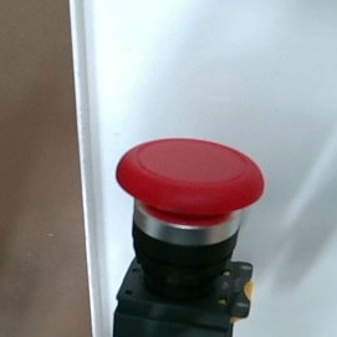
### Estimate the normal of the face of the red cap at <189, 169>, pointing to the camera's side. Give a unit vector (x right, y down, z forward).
x=0.03, y=-0.89, z=-0.46

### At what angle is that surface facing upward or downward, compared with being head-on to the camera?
Upward by 62°.

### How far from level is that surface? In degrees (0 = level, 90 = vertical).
83°.

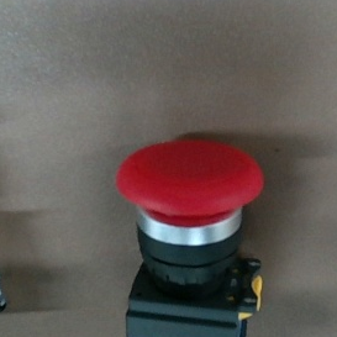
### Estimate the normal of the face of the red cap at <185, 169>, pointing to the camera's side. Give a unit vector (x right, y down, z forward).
x=-0.06, y=-0.85, z=-0.52

